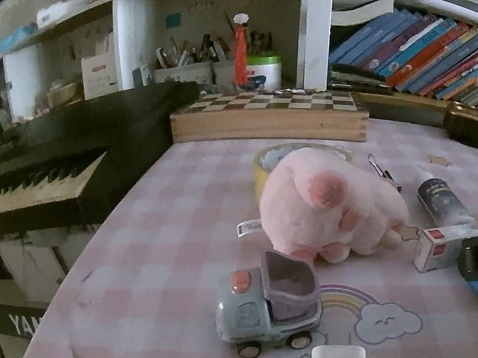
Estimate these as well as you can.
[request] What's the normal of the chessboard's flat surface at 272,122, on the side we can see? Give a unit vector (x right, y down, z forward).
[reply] x=-0.21, y=0.33, z=-0.92
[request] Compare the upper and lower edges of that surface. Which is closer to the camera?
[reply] The upper edge
